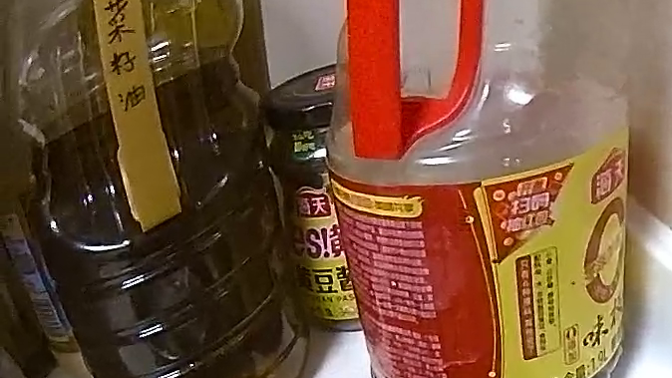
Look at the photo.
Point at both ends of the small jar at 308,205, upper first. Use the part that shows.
292,75 and 333,335

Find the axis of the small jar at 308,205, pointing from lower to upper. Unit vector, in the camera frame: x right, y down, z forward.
[-0.18, -0.92, -0.35]

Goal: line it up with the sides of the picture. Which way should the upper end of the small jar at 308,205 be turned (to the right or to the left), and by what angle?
Turn it to the right by 9 degrees

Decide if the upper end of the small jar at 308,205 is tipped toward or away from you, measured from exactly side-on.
Toward me

